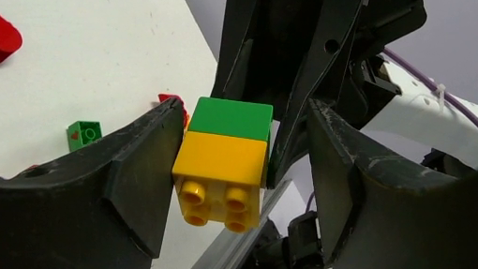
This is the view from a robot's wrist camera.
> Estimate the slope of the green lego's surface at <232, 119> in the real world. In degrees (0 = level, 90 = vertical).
54°
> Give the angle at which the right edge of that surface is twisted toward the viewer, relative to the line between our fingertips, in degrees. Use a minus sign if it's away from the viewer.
-2
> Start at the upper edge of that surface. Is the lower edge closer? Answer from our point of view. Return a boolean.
true
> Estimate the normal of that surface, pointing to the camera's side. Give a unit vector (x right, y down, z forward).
(0.00, -0.63, -0.78)
